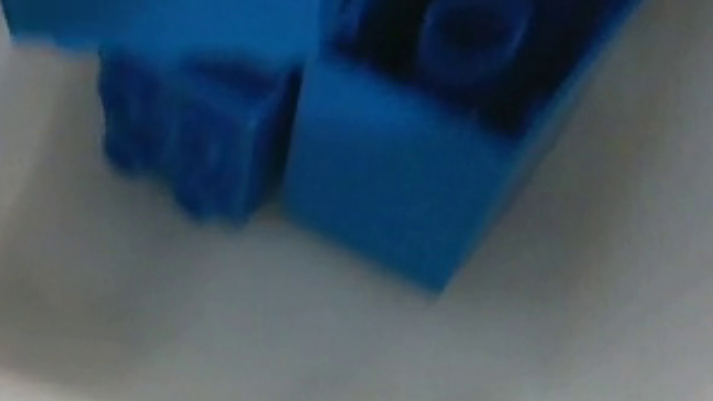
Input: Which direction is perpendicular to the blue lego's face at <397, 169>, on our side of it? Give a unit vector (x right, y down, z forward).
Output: x=-0.41, y=0.75, z=-0.52
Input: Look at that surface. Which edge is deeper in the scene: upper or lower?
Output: The lower edge
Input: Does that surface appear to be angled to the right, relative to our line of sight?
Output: No
